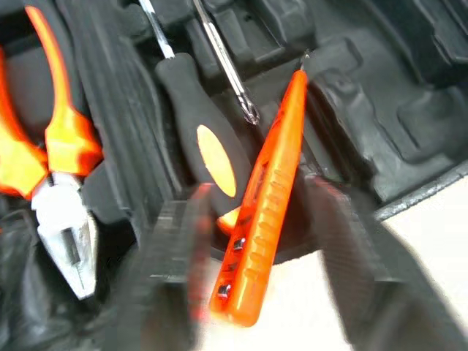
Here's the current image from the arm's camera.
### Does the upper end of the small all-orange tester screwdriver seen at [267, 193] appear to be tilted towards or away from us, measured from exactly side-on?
Away from us.

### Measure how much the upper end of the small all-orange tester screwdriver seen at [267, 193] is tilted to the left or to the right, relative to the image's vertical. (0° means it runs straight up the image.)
To the right by 16°.

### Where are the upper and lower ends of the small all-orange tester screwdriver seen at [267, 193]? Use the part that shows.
[304, 67] and [229, 321]

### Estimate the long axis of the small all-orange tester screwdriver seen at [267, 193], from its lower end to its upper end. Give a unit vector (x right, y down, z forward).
(0.31, -0.90, 0.31)

